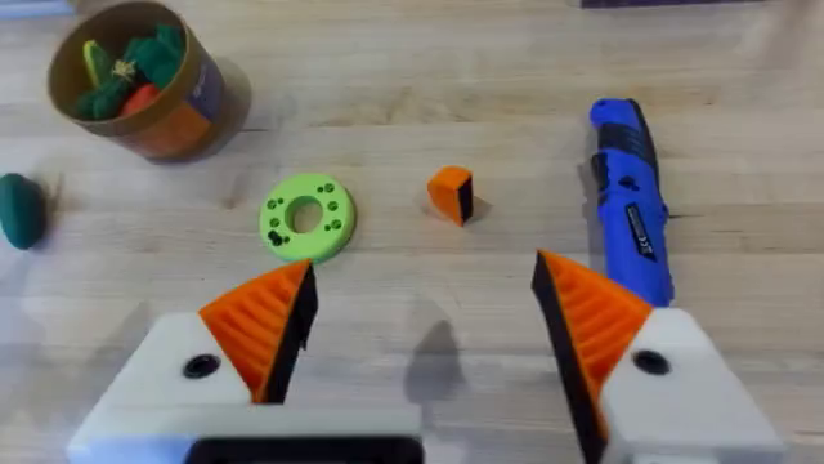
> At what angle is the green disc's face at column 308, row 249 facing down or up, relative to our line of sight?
up by 17 degrees
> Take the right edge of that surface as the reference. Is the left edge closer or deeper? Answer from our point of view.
deeper
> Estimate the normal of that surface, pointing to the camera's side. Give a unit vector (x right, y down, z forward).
[-0.15, -0.30, -0.94]
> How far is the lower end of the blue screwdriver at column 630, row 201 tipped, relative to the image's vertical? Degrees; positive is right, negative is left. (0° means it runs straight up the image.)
8
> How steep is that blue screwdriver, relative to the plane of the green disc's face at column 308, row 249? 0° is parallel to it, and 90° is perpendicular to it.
4 degrees
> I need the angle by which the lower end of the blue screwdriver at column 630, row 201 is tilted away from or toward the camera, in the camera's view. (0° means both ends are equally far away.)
toward the camera by 25 degrees
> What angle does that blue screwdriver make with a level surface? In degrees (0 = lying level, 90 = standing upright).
4 degrees
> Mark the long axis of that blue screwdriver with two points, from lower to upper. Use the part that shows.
column 644, row 307 and column 615, row 96
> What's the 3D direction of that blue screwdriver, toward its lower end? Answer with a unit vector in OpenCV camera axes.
[-0.05, 0.93, -0.36]
